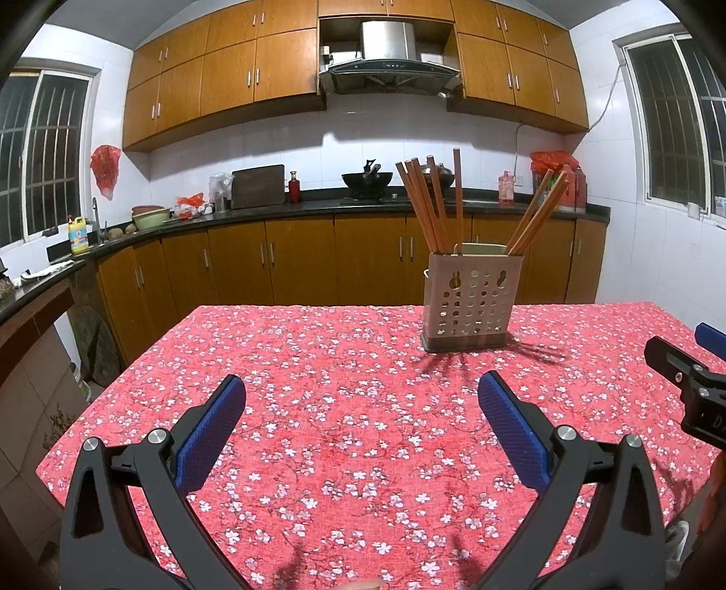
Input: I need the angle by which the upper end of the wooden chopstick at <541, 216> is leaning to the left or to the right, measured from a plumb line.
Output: to the right by 29°
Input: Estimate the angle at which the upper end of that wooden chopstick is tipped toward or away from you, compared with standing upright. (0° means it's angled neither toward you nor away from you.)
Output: toward me by 6°
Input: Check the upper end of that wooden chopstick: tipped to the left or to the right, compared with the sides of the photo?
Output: to the right
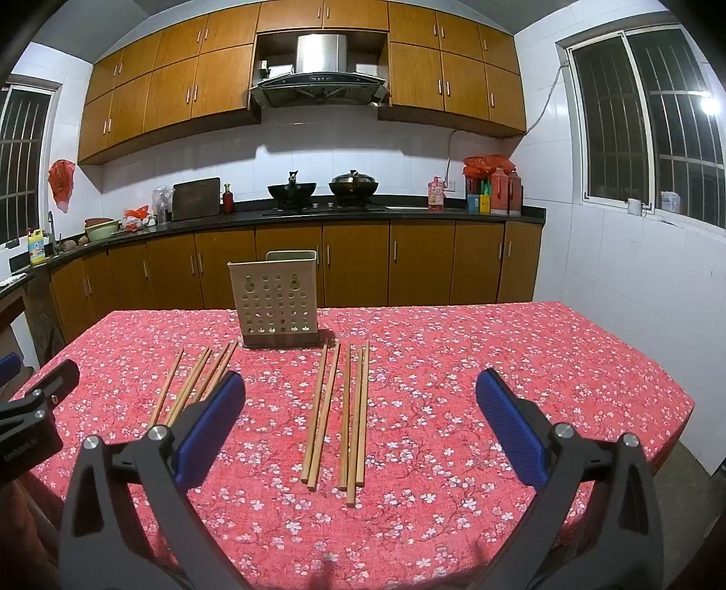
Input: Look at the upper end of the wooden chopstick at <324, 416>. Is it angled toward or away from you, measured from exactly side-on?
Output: away from me
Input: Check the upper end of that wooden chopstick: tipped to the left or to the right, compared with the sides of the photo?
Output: to the right
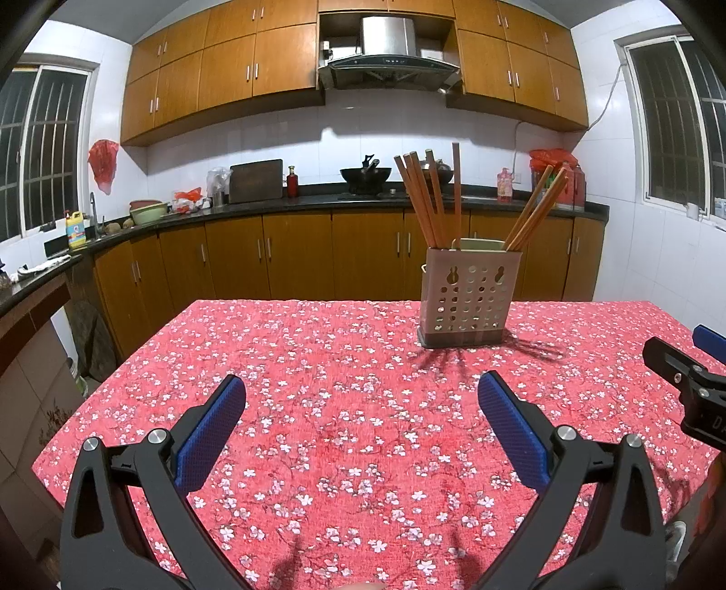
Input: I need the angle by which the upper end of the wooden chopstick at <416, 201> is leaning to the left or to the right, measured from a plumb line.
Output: to the left by 23°
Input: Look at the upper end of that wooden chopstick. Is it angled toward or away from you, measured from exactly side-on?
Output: toward me
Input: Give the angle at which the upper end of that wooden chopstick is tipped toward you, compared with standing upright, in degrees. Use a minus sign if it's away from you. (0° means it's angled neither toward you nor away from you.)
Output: 18
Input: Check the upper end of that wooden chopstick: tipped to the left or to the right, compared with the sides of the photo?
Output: to the left
